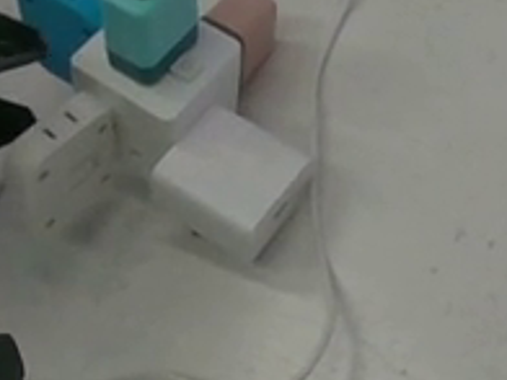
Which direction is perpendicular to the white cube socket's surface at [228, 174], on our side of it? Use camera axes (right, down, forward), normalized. (0.07, -0.49, -0.87)
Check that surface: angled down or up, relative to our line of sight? Up
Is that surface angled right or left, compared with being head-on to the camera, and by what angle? 3 degrees right
